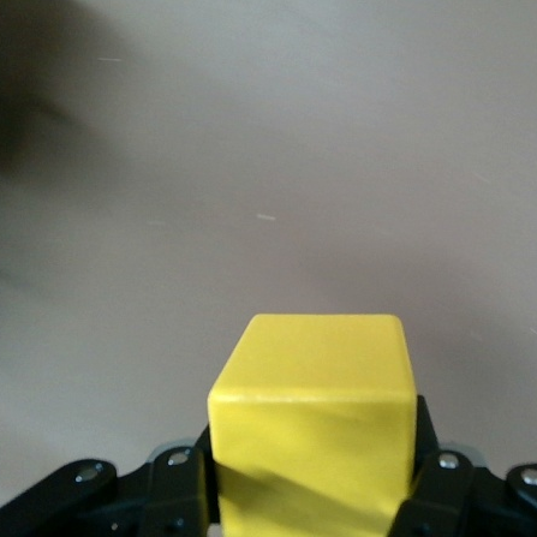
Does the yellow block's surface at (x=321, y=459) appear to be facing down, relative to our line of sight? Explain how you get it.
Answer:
Normal (right, down, forward): [-0.23, 0.24, -0.94]
Result: Yes
